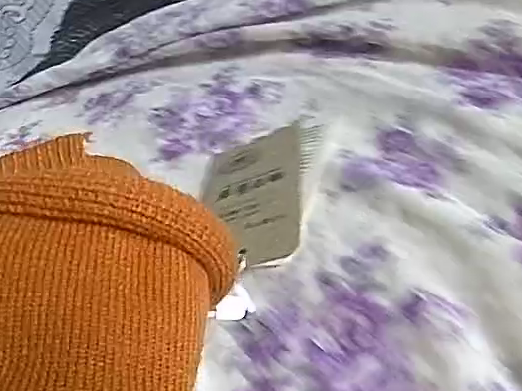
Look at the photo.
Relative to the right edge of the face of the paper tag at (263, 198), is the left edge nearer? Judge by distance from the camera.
Nope.
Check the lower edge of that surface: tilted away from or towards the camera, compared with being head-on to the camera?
Towards.
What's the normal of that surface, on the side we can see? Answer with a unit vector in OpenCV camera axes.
x=-0.39, y=-0.72, z=-0.57
